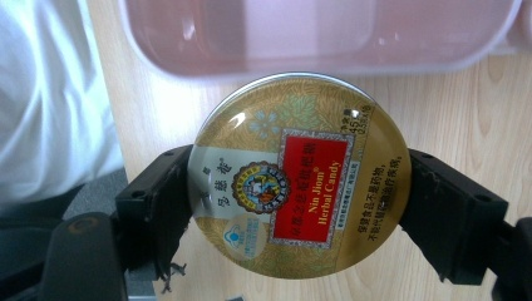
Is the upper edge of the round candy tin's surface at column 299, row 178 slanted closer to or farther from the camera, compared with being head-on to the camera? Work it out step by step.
Normal (right, down, forward): [-0.02, 0.32, -0.95]
Result: Closer to the camera
